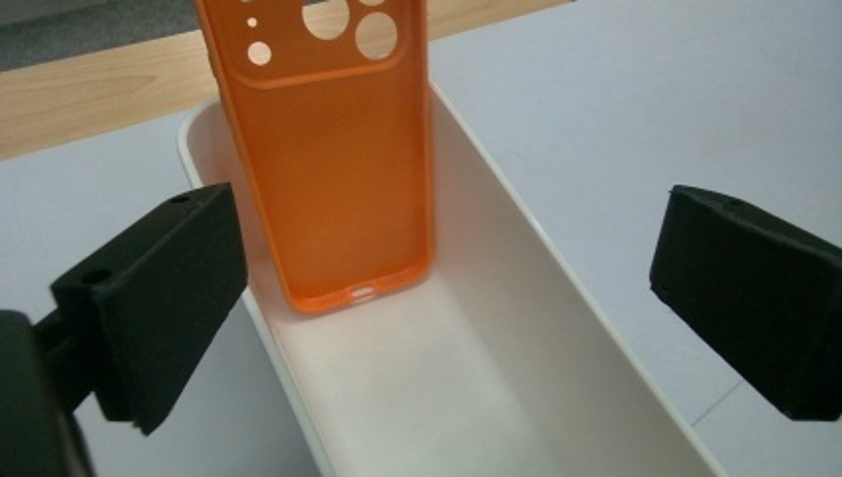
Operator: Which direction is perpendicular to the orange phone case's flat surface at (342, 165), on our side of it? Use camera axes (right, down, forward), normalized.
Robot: x=0.34, y=0.54, z=-0.77
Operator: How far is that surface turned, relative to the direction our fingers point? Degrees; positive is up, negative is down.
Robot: -18
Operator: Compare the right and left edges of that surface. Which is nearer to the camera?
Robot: Left
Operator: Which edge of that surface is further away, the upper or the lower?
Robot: Lower
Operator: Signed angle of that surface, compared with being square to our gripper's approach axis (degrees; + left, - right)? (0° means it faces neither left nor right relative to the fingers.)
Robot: -21
